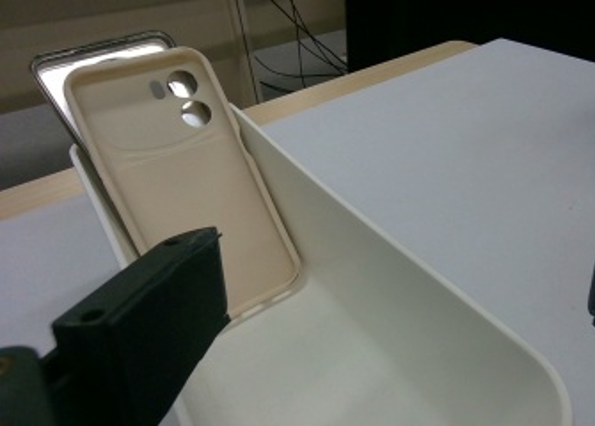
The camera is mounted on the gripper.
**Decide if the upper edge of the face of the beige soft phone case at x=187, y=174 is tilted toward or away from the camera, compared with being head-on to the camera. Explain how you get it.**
Normal (right, down, forward): x=0.20, y=-0.13, z=-0.97
Result: Away from the camera

